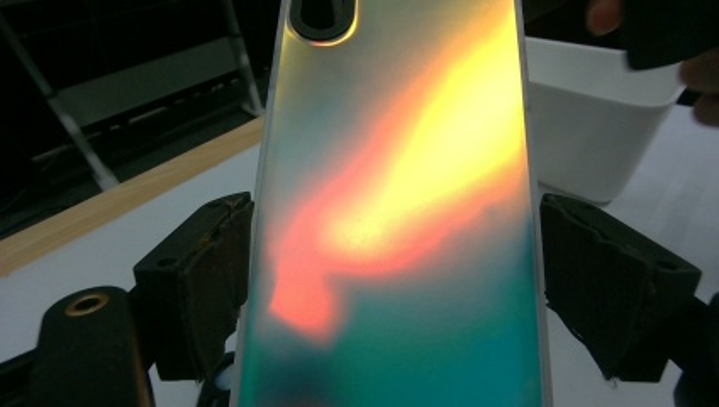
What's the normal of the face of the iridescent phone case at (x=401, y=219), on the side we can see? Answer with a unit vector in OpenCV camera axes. (-0.04, -0.22, -0.98)
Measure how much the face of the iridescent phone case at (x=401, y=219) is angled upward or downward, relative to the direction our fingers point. 30° upward
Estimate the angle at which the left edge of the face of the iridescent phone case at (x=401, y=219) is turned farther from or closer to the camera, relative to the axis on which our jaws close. 2° farther from the camera
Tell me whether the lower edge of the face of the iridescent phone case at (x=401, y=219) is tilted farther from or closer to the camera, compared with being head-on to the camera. closer to the camera
